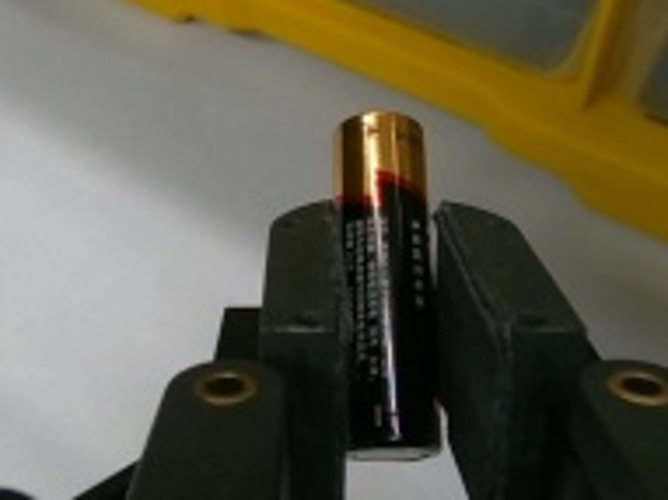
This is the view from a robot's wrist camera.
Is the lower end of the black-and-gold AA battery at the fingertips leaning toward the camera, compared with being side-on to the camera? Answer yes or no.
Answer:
yes
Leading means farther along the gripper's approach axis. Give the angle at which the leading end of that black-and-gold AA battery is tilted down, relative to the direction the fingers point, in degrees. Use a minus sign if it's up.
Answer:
-50
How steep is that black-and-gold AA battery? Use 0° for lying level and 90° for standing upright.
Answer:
11 deg
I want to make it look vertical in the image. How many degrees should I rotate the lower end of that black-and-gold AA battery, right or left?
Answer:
turn it left by 4 deg
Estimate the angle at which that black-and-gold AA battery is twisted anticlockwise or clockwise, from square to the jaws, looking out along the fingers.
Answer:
anticlockwise by 2 deg
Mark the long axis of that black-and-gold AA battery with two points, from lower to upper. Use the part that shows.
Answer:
[399, 457] and [378, 112]
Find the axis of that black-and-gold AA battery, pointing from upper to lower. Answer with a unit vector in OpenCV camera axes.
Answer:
(0.03, 0.94, -0.33)
